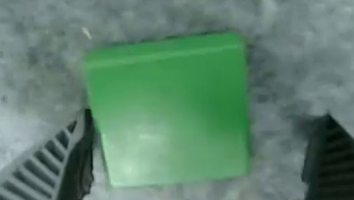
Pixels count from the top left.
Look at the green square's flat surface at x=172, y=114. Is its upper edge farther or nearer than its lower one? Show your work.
Normal (right, down, forward): (0.05, 0.44, -0.90)
Result: nearer
